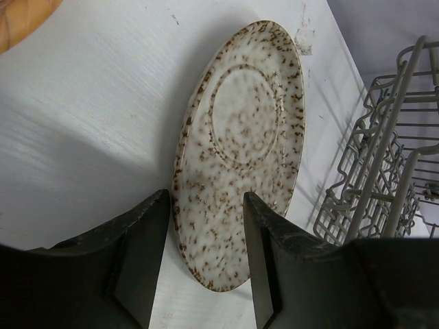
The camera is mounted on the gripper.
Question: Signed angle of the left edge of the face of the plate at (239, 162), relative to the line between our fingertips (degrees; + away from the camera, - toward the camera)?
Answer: -40

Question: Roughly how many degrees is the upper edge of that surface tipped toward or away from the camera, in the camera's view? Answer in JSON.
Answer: {"direction": "toward", "degrees": 9}

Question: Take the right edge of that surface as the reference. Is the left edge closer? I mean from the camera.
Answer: Yes.

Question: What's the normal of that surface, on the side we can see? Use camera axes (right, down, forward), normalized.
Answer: (0.65, 0.12, -0.75)

